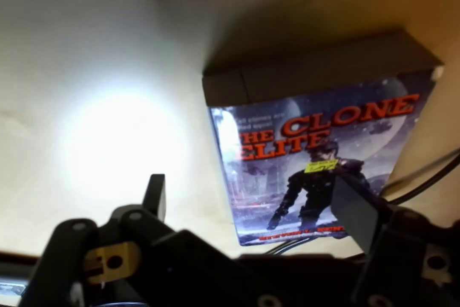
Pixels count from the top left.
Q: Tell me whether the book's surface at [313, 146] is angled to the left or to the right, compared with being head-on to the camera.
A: right
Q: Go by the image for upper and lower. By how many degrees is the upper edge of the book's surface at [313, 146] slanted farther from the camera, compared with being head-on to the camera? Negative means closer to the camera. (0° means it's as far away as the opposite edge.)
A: -52
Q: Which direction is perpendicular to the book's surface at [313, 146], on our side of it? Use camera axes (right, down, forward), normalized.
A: (0.13, 0.76, -0.63)
